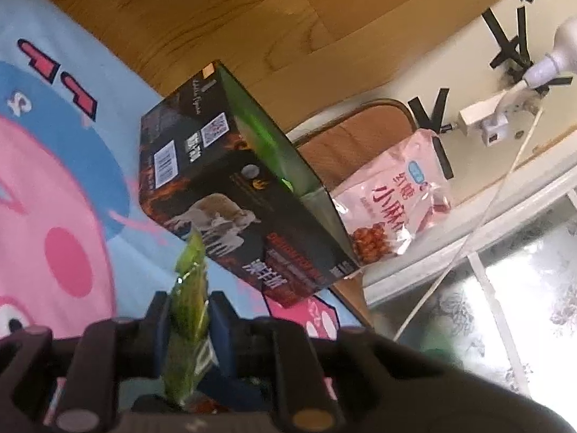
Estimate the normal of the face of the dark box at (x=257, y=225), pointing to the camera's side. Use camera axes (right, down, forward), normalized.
(0.25, 0.72, -0.65)
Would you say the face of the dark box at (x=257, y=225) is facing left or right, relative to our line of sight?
Right
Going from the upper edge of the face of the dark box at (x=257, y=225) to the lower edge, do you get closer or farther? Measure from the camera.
Farther
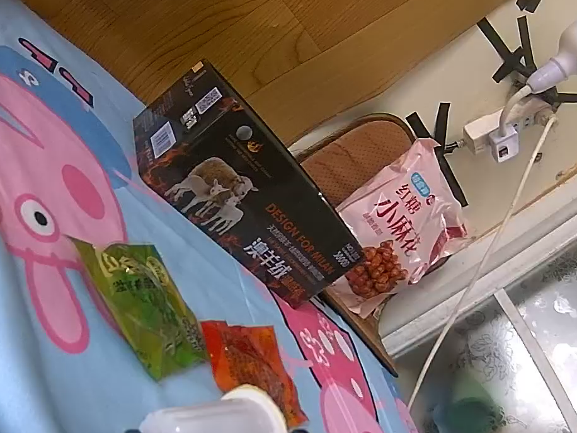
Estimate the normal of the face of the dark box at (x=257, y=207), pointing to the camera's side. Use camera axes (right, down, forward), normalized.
(0.31, 0.55, -0.78)
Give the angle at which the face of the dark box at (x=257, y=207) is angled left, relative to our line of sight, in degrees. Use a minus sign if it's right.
-18
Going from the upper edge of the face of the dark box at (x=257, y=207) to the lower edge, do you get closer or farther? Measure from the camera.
Farther
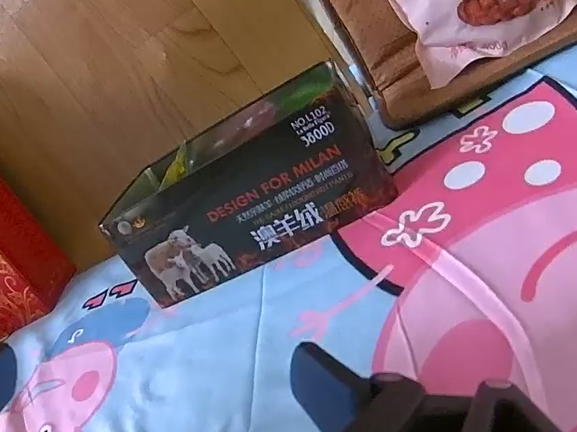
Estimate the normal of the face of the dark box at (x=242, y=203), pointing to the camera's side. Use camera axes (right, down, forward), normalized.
(-0.06, 0.44, -0.90)
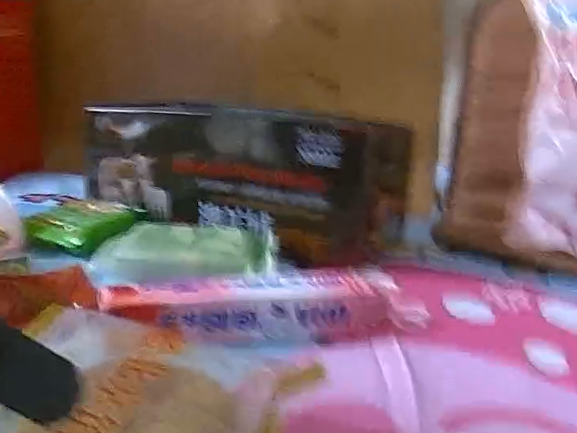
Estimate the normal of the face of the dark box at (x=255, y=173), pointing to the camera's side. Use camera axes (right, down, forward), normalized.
(-0.30, 0.17, -0.94)
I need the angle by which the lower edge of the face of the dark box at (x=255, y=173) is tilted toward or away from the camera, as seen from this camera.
Away from the camera by 7 deg
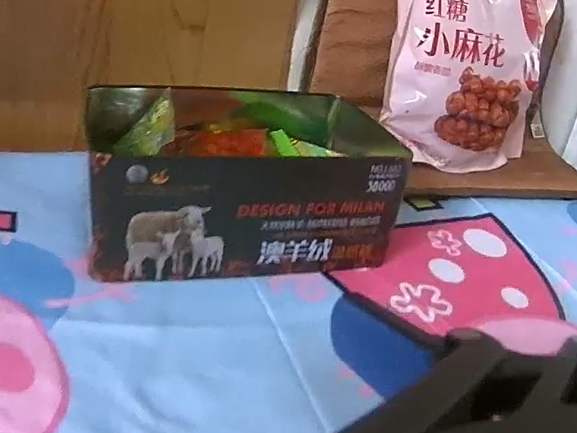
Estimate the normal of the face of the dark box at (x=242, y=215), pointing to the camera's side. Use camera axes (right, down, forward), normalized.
(0.35, 0.50, -0.79)
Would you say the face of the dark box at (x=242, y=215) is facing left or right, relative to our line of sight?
Right
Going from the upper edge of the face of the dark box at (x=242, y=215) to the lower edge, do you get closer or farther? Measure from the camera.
Farther
